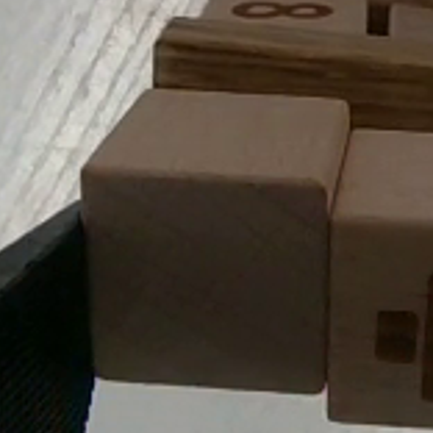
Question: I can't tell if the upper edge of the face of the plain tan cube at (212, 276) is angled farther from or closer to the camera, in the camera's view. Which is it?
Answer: Closer

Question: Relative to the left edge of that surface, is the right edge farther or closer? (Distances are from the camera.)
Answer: Closer

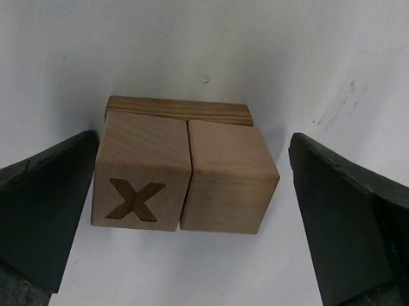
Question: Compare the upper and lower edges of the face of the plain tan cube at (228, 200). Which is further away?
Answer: Lower

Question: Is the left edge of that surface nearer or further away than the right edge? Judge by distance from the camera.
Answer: Nearer

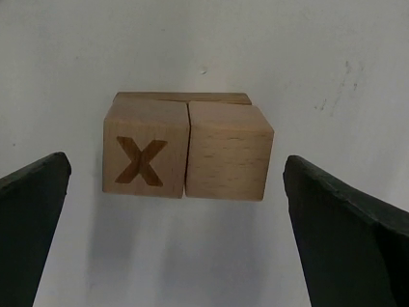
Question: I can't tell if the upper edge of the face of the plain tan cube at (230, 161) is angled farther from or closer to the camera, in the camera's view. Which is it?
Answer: Closer

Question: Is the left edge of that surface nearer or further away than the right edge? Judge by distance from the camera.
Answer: Nearer

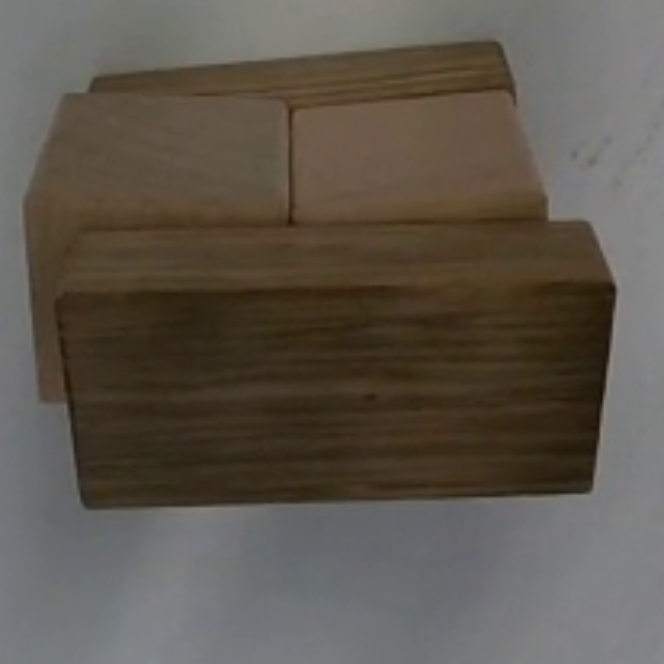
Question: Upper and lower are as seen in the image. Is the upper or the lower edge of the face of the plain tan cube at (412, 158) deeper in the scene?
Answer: Upper

